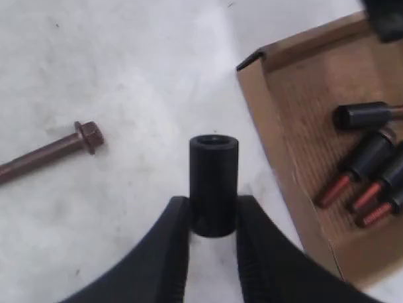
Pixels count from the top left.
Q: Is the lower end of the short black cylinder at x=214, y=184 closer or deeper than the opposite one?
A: deeper
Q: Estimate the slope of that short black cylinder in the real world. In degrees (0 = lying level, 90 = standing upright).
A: 19 deg
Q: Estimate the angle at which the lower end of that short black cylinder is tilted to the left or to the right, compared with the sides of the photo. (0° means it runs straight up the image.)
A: 2 deg left
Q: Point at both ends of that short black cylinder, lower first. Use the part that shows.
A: x=212, y=237 and x=215, y=134
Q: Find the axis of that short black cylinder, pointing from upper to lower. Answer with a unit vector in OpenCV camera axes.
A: [-0.01, 0.93, 0.36]
